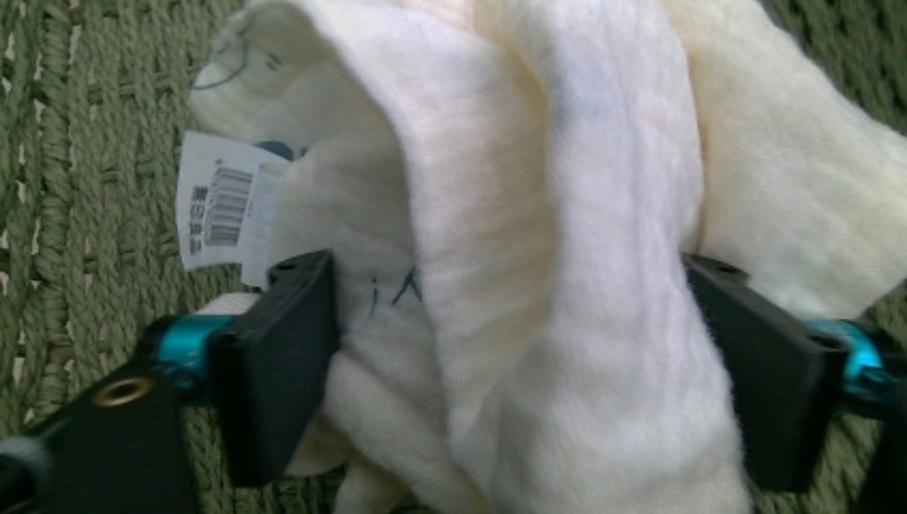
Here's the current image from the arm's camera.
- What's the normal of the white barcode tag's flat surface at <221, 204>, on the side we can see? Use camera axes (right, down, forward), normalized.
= [0.00, -0.15, -0.99]
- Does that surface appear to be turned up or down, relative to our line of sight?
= up
